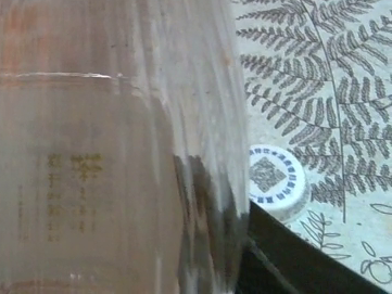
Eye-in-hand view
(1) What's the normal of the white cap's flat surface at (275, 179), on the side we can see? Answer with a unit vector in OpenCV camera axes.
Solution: x=-0.20, y=-0.44, z=-0.88
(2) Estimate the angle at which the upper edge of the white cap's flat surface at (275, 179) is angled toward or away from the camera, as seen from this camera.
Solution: 23° away
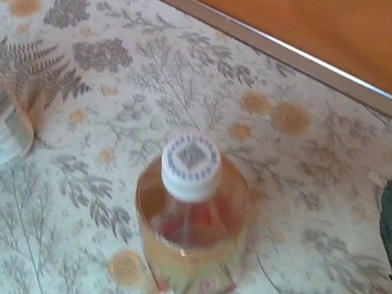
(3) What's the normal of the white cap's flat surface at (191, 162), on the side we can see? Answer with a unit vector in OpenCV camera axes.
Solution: x=0.02, y=-0.45, z=-0.89
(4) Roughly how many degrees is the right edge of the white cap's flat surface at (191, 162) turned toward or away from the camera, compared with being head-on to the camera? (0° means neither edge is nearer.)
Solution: 0°
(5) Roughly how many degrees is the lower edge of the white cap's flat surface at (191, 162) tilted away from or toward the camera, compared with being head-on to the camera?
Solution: 25° toward
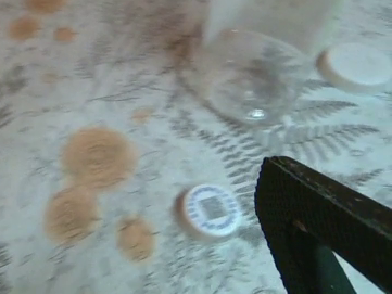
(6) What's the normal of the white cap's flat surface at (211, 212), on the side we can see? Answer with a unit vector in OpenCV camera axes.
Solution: x=0.09, y=-0.52, z=-0.85
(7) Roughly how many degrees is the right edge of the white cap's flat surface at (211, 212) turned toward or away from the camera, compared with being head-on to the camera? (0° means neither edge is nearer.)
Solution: 8° away
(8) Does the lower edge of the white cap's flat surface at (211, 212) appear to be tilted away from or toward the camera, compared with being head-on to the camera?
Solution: Toward
